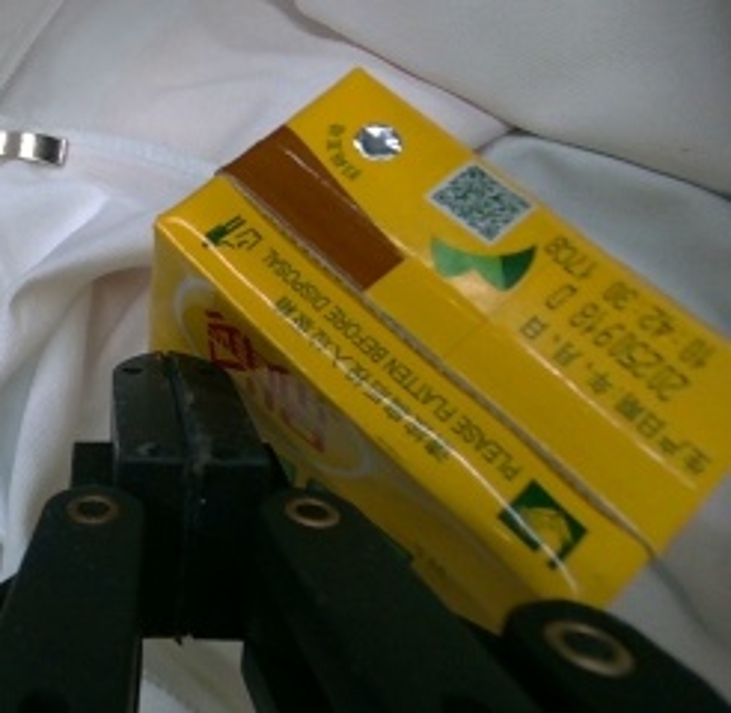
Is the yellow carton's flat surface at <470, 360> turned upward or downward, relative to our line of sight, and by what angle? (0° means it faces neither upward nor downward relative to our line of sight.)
Up by 21 deg
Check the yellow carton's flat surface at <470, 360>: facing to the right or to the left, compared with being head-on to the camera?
Right
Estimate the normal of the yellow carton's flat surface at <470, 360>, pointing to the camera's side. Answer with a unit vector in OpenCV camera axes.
(0.28, -0.33, -0.90)
